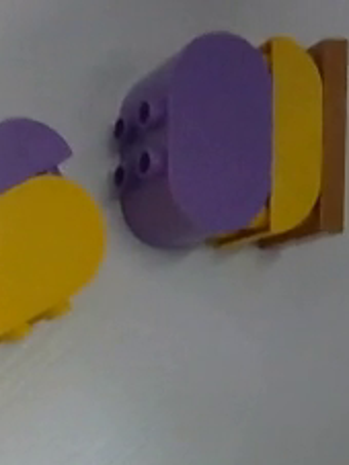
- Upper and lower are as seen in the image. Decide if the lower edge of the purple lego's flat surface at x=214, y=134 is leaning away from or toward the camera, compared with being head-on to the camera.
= Toward the camera.
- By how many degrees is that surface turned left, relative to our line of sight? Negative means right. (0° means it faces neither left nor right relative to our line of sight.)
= -32
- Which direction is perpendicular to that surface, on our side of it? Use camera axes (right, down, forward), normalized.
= (0.49, -0.17, -0.85)
